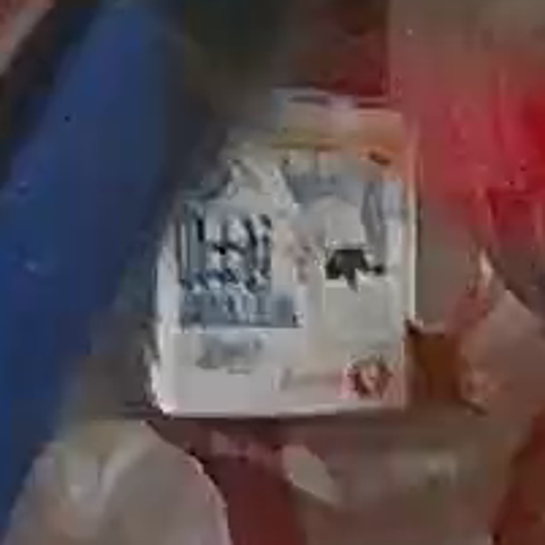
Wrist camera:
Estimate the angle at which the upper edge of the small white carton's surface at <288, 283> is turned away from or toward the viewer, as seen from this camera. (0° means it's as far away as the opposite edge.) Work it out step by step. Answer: Normal (right, down, forward): (0.17, 0.03, -0.98)
Result: Toward by 2°
